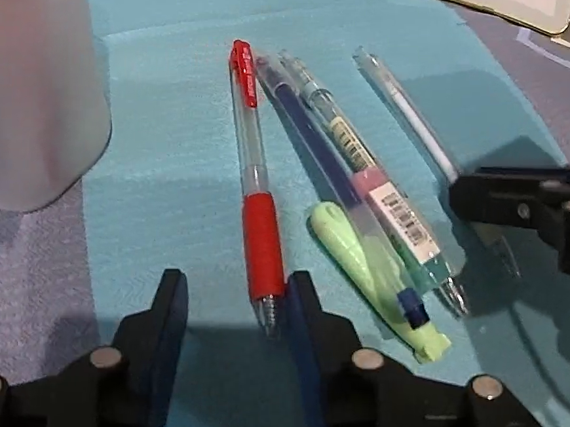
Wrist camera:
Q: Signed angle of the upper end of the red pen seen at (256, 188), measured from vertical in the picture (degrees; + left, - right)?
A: 7
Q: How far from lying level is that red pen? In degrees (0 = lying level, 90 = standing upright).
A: 3 deg
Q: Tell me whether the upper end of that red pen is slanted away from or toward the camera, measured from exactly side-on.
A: away
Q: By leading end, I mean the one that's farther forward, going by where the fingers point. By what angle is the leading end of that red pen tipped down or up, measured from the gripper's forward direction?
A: up by 39 deg
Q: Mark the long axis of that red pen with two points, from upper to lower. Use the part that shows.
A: (238, 40) and (272, 336)
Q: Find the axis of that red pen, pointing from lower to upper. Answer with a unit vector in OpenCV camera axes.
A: x=-0.13, y=-0.85, z=0.51
